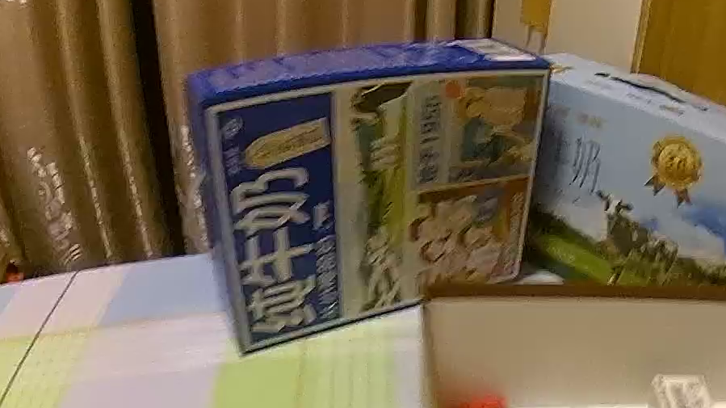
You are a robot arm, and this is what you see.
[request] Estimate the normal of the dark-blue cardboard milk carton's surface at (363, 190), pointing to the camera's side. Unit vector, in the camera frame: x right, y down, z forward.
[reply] x=0.37, y=0.40, z=-0.84
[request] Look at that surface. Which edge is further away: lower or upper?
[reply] lower
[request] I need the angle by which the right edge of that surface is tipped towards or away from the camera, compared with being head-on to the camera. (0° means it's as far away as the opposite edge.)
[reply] 24° away
